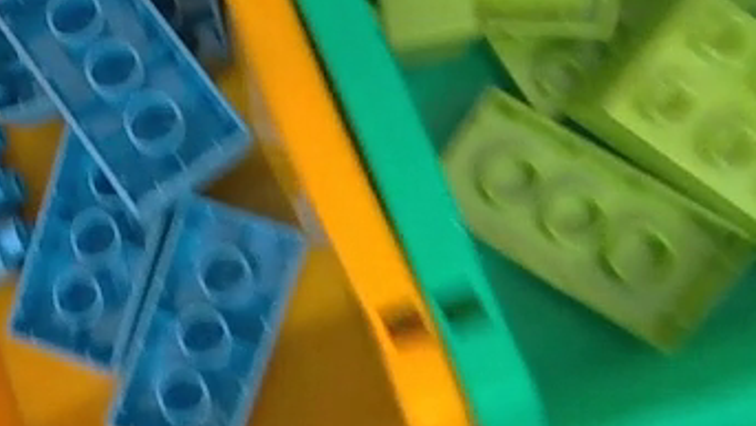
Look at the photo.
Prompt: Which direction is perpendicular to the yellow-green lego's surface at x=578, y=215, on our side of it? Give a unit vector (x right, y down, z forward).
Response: x=0.03, y=0.00, z=-1.00

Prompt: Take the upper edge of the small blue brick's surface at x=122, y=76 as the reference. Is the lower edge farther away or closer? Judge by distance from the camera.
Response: Closer

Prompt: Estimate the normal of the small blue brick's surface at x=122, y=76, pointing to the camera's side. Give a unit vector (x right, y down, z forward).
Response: x=0.16, y=-0.10, z=-0.98

